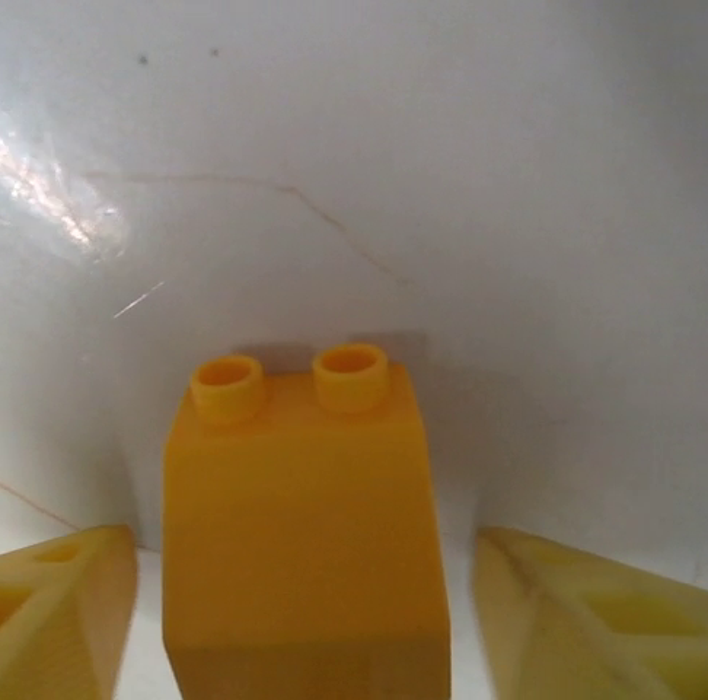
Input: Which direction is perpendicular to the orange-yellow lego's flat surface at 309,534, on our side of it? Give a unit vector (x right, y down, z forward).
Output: x=-0.03, y=-0.40, z=-0.92
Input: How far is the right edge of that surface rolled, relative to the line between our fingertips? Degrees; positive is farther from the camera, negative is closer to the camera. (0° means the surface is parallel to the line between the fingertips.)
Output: -7
